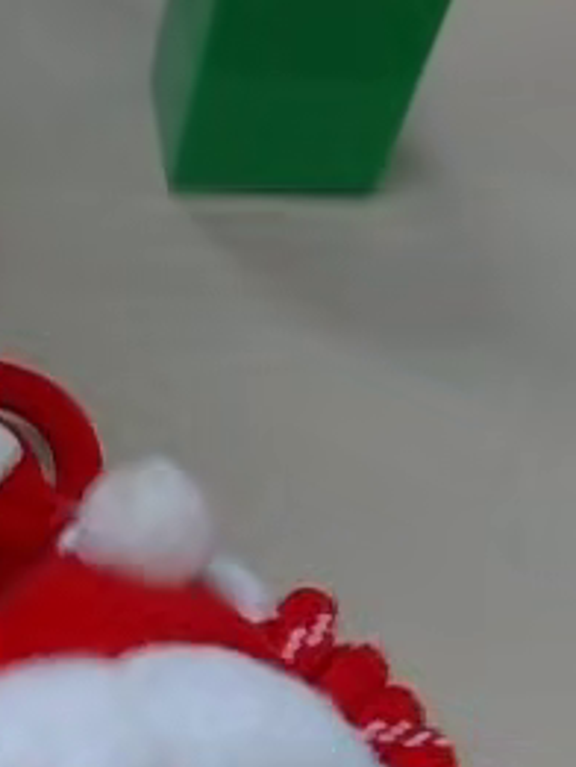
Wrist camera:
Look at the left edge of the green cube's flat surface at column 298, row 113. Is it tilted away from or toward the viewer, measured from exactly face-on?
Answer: Toward.
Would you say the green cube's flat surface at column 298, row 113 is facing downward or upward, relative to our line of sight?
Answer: Down.
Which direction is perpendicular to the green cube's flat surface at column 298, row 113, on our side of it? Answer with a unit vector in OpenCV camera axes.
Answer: (0.12, 0.69, -0.72)
